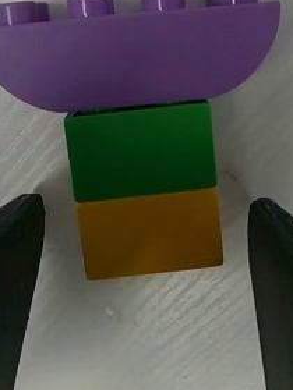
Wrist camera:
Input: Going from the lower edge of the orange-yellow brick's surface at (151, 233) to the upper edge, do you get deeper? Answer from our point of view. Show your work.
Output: Normal (right, down, forward): x=0.00, y=0.41, z=-0.91
Result: No.
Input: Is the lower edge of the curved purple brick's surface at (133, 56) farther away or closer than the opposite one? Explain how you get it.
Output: Normal (right, down, forward): x=0.04, y=0.43, z=-0.90
Result: Farther away.
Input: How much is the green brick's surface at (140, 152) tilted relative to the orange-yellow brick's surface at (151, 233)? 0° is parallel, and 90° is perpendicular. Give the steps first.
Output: Normal (right, down, forward): x=0.01, y=0.37, z=-0.93
Other normal: x=0.00, y=0.41, z=-0.91
Result: 3°.
